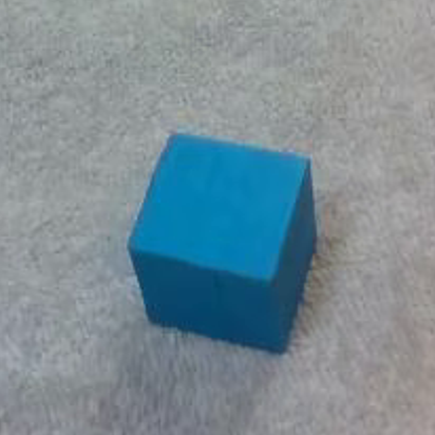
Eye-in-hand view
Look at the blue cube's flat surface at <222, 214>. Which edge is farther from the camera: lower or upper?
Upper.
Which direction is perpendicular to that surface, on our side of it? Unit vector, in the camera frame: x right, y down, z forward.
[-0.12, -0.58, -0.80]
